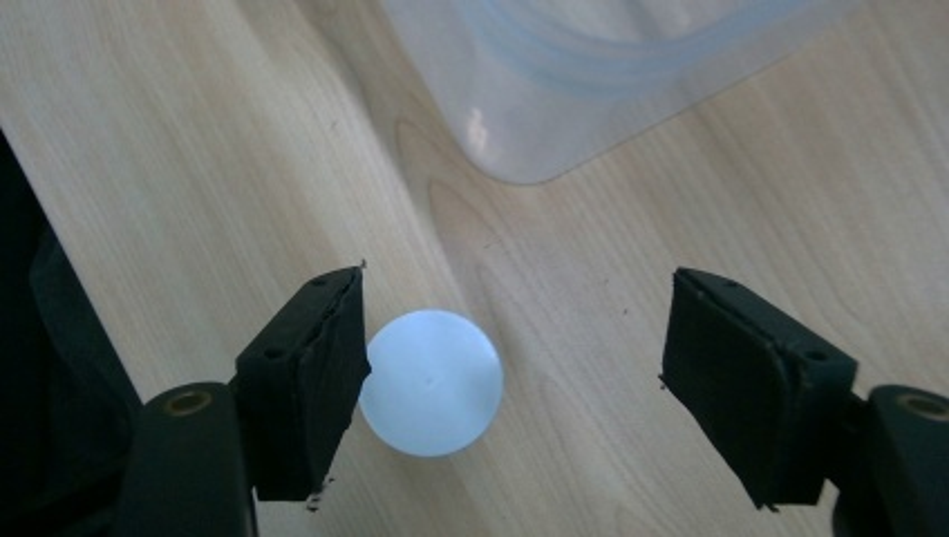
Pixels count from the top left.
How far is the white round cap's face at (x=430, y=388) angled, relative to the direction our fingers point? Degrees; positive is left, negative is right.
2
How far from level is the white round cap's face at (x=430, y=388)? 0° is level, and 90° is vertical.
8°
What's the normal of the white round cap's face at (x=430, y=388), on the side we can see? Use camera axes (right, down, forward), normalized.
x=-0.02, y=-0.19, z=-0.98
